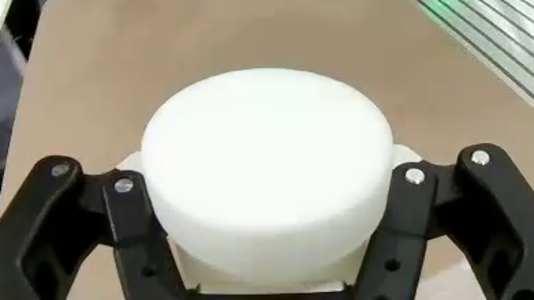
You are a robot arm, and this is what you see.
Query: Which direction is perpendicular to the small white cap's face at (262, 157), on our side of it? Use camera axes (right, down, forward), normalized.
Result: (-0.10, -0.71, -0.70)
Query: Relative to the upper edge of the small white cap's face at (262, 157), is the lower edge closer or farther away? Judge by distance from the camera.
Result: Closer
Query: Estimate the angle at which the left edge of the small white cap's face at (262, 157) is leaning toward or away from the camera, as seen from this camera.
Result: 9 degrees away
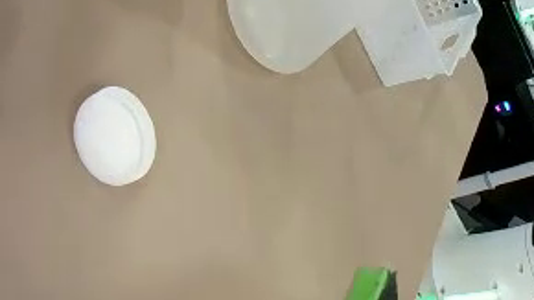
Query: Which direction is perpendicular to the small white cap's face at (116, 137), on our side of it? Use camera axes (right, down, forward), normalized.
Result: (0.76, -0.24, -0.61)
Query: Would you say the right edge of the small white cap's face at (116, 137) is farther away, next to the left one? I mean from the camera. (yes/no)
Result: Yes
